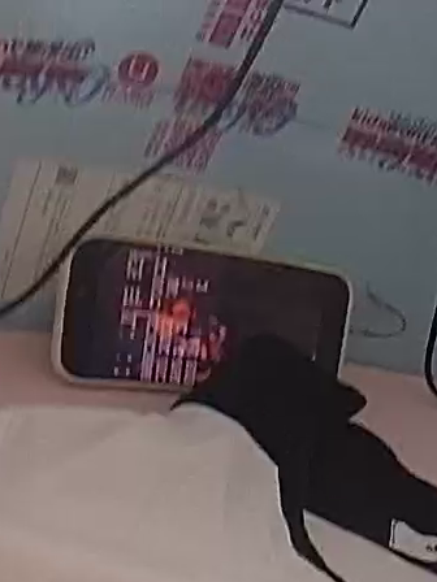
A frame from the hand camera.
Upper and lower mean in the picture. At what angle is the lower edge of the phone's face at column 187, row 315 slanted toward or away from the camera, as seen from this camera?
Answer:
1 degree away from the camera
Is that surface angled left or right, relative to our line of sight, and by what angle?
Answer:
24 degrees right
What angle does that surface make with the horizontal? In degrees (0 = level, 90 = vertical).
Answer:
58 degrees
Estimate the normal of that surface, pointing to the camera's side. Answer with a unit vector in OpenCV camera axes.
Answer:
[0.43, 0.00, -0.90]
